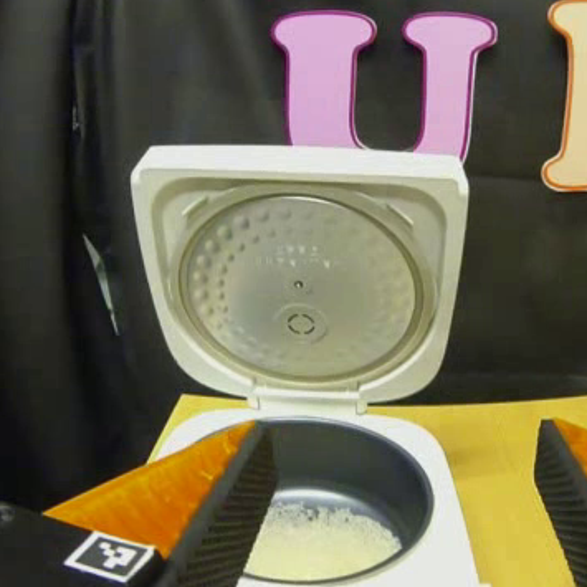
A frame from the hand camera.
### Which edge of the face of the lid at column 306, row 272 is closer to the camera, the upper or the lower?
Upper

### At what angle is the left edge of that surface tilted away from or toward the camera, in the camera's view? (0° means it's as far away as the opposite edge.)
6° away

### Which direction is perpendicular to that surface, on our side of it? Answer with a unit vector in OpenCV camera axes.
x=-0.11, y=0.58, z=-0.81

